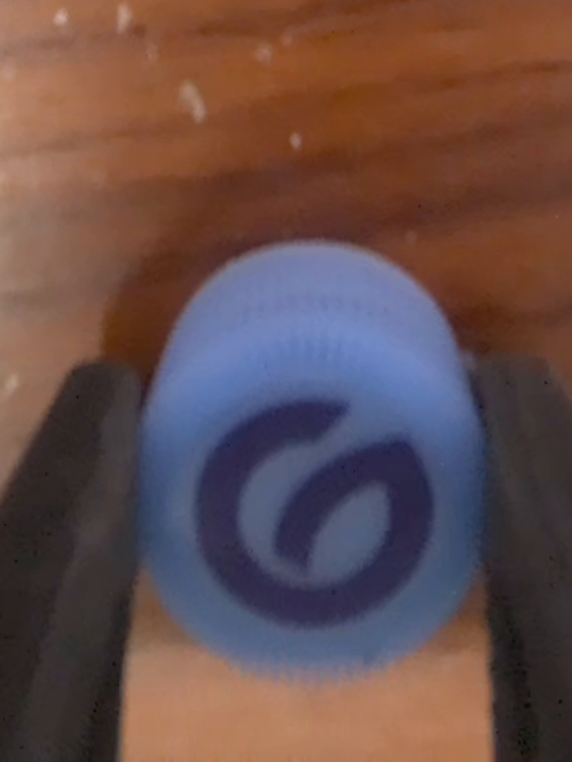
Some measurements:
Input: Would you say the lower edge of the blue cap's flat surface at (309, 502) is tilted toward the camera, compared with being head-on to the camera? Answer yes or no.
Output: no
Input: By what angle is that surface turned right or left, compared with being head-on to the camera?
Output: right by 5 degrees
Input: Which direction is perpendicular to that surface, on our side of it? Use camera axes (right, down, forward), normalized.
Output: x=0.05, y=0.48, z=-0.88
